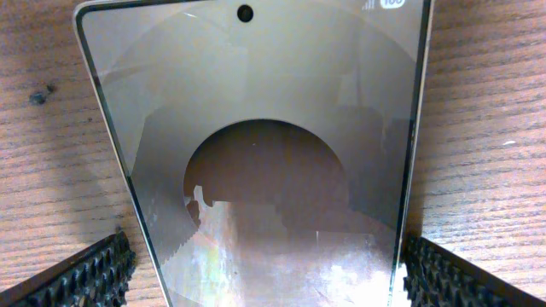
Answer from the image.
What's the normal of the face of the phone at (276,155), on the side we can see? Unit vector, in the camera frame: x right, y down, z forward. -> x=-0.02, y=0.42, z=-0.91
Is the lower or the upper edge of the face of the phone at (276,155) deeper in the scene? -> The lower edge.
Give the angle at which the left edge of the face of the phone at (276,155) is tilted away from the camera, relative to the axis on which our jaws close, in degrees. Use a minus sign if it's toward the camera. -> 1
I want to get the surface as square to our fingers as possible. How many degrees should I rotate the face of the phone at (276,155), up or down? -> Turn it down by 1 deg.
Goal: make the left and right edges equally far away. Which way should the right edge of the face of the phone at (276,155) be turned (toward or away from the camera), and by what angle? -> Turn it away from the camera by 1 deg.
